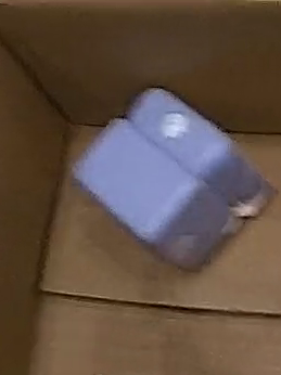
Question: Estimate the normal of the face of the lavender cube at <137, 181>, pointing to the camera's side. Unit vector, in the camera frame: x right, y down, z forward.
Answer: x=-0.35, y=-0.26, z=-0.90

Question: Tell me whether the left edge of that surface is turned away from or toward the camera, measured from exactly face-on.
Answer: Away

